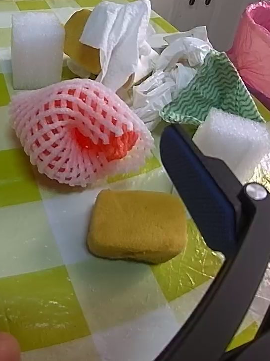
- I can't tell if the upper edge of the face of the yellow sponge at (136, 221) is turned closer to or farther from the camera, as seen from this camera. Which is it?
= farther from the camera
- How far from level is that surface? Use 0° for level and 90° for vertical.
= 2°
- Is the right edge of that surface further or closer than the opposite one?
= further
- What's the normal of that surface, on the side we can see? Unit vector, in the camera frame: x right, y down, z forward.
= (0.24, -0.58, -0.78)
